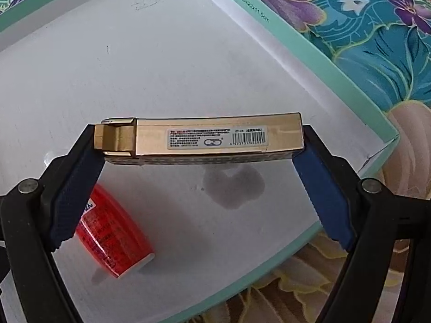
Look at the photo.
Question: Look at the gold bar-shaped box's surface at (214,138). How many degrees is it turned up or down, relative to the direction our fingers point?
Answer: 42 degrees up

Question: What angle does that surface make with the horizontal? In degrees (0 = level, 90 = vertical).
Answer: 9 degrees

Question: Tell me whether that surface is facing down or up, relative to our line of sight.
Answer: up

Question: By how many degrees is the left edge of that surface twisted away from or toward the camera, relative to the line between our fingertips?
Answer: 2 degrees away

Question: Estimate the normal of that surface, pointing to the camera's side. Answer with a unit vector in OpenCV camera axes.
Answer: x=0.04, y=-0.10, z=-0.99

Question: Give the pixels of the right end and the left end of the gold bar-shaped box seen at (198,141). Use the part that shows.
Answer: (303,134) and (94,140)

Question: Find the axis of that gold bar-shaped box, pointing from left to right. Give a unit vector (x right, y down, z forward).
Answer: x=1.00, y=-0.04, z=0.04

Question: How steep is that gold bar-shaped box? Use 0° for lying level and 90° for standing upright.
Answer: 3 degrees

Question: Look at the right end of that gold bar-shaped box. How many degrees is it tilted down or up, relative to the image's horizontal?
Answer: 2 degrees up

